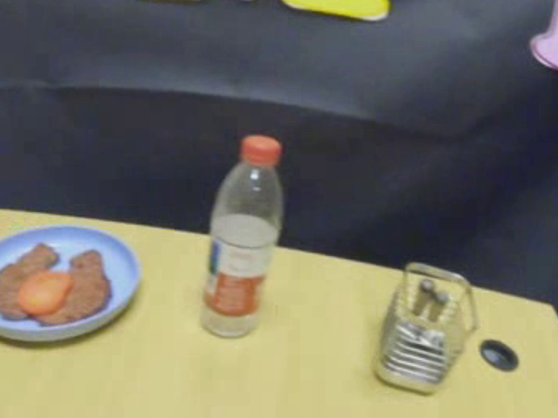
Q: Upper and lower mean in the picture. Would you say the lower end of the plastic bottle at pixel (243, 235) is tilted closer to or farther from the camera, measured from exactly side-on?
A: Farther from the camera
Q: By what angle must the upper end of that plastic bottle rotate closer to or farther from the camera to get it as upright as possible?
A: Turn it closer to the camera by 5°
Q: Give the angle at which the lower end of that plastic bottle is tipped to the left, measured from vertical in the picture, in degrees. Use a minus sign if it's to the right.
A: 10
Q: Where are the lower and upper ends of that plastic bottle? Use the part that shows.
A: (224, 336) and (261, 135)
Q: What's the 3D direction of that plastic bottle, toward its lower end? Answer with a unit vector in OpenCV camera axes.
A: (-0.18, 0.93, 0.33)
